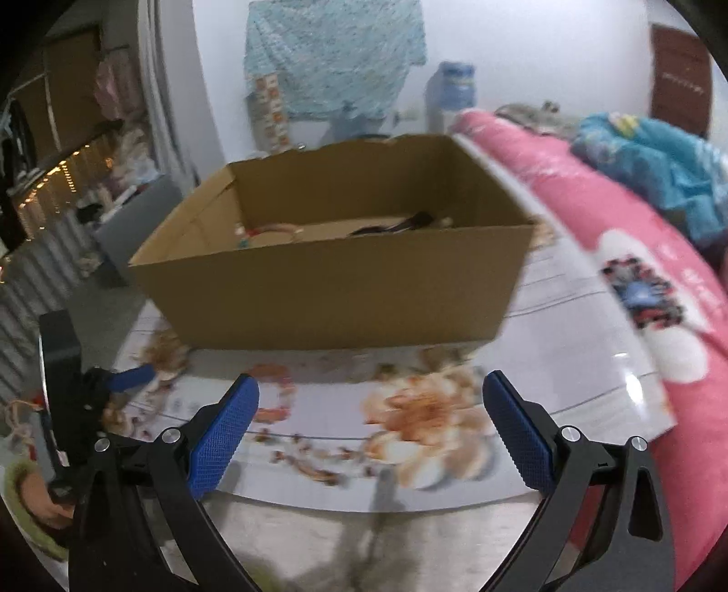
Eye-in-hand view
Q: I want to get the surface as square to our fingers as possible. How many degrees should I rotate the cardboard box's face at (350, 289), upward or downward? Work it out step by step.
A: Normal (right, down, forward): [-0.04, 0.73, -0.69]
Fingers: [0.03, -0.24, 0.97]
Result: Turn it up by 32°
